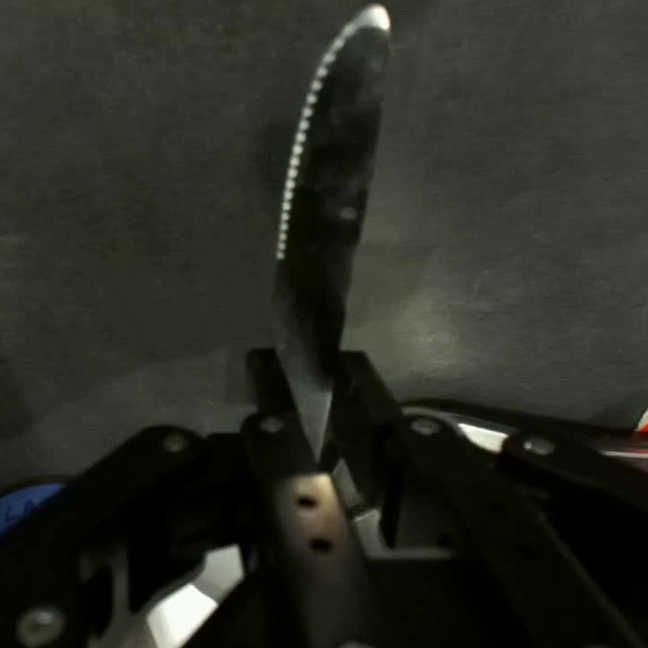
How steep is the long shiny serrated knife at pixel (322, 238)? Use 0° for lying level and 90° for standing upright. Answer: 4°.
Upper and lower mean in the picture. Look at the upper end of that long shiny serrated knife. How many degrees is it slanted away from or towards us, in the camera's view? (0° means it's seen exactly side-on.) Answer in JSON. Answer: {"direction": "towards", "degrees": 36}
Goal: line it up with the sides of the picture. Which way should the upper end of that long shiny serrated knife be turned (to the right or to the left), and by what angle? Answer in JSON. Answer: {"turn": "left", "degrees": 8}
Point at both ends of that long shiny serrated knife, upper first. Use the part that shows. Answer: (355, 4) and (292, 449)
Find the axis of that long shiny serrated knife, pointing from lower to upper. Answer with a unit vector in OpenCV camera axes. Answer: x=0.12, y=-0.76, z=-0.63
